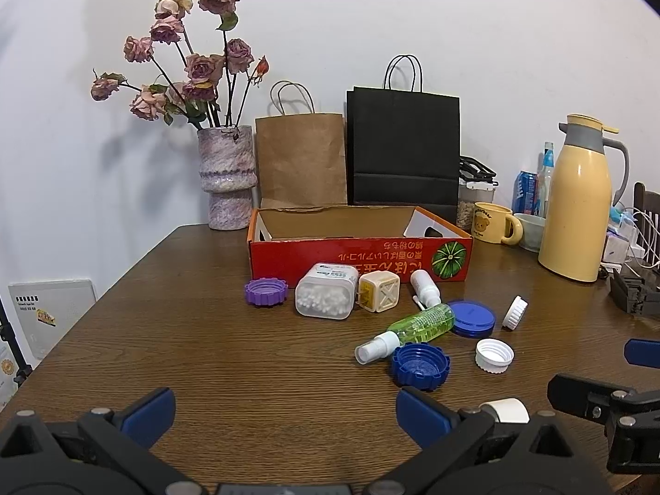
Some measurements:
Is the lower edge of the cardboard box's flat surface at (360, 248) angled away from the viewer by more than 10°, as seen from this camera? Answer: Yes.
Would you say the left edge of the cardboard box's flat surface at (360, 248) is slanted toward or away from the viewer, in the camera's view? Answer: Toward the viewer.
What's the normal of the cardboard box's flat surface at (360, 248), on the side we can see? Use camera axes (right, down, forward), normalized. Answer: x=0.17, y=0.34, z=-0.93
